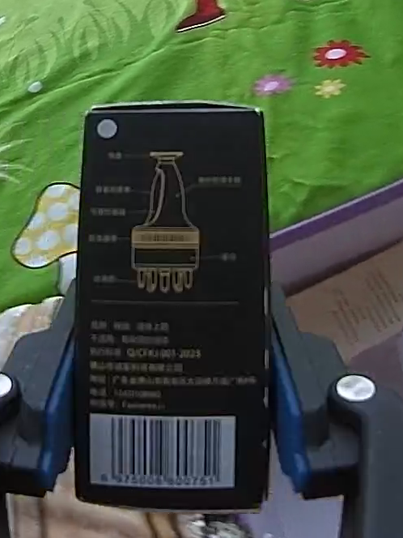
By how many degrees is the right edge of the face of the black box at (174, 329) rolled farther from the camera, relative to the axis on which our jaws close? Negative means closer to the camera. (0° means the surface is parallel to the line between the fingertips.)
-2
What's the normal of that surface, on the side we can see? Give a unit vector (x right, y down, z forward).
x=0.02, y=-0.08, z=-1.00
